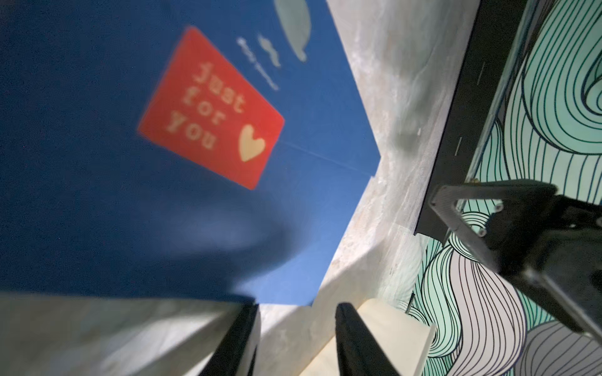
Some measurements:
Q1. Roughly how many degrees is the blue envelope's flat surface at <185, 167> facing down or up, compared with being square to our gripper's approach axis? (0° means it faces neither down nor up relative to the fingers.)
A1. up by 1 deg

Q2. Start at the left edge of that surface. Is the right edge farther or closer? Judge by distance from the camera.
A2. farther

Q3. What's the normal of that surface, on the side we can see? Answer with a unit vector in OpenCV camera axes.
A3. [0.72, 0.30, -0.63]

